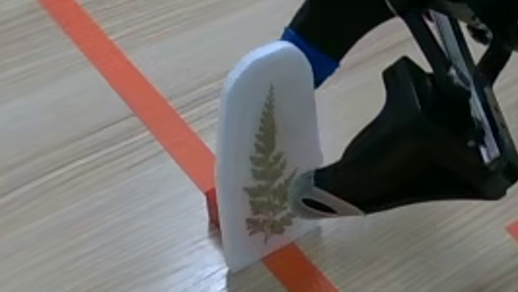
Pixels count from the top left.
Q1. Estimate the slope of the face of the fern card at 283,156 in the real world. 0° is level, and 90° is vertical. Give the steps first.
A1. Normal (right, down, forward): [0.48, 0.54, -0.69]
Up: [-0.01, -0.72, -0.70]
Result: 85 degrees

